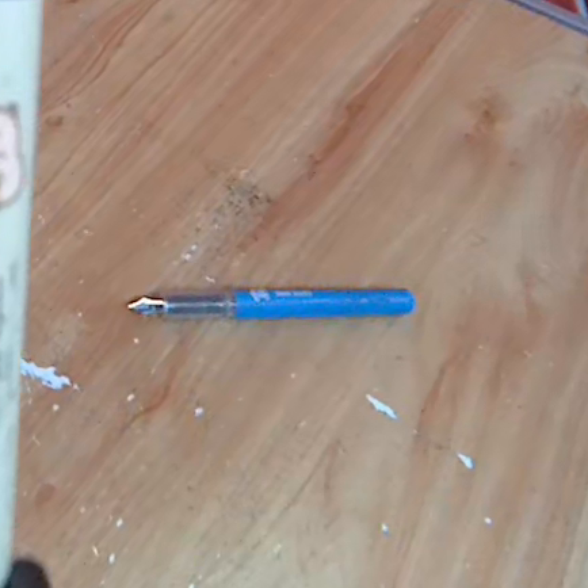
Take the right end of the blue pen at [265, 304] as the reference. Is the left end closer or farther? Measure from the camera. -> closer
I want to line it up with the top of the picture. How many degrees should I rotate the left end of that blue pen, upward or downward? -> turn it up by 1 degree
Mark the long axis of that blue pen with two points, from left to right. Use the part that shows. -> [128, 307] and [415, 302]
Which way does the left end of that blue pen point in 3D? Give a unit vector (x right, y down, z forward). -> x=-0.94, y=0.05, z=-0.34
